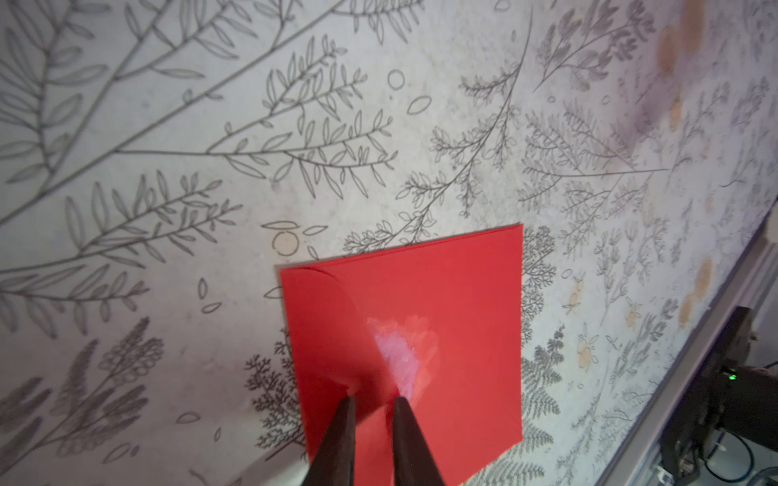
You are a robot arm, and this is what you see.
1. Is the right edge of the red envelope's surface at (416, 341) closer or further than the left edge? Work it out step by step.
Normal (right, down, forward): x=0.49, y=0.10, z=-0.87
Result: Further
